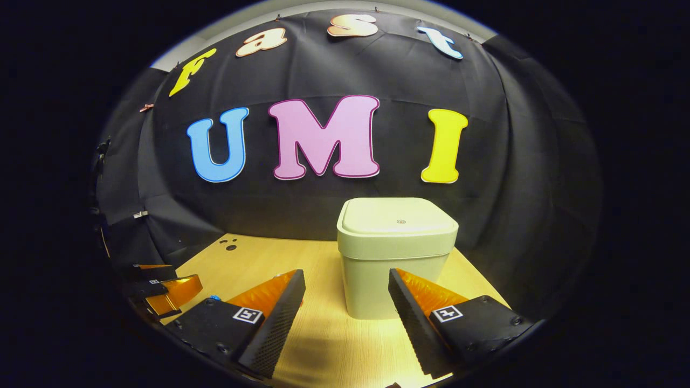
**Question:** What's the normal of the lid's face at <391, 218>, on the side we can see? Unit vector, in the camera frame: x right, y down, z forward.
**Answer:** x=-0.04, y=-0.97, z=-0.23

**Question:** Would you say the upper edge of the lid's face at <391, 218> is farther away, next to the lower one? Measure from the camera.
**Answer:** yes

